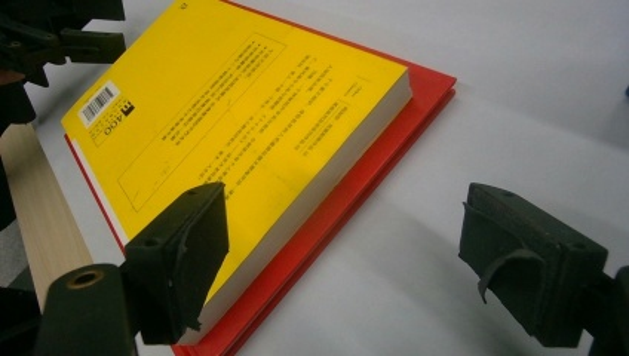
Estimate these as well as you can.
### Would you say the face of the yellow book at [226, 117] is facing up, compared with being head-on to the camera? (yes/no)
yes

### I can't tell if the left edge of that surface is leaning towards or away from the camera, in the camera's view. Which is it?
away

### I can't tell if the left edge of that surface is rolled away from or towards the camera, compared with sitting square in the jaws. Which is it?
away

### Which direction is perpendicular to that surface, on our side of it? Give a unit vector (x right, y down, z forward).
x=-0.38, y=-0.41, z=-0.83

